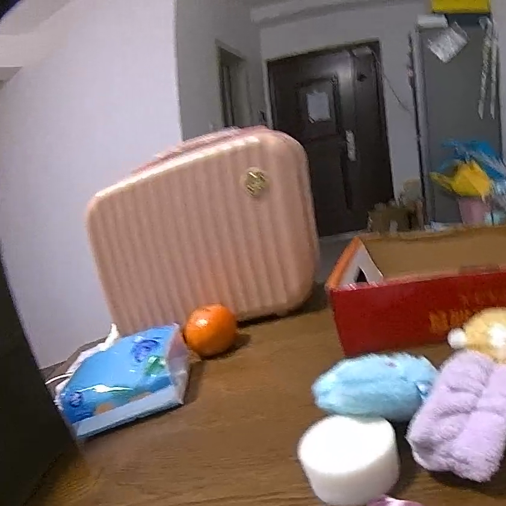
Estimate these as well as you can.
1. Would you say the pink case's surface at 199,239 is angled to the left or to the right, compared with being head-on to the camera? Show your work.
Normal (right, down, forward): (-0.22, 0.23, -0.95)
Result: left
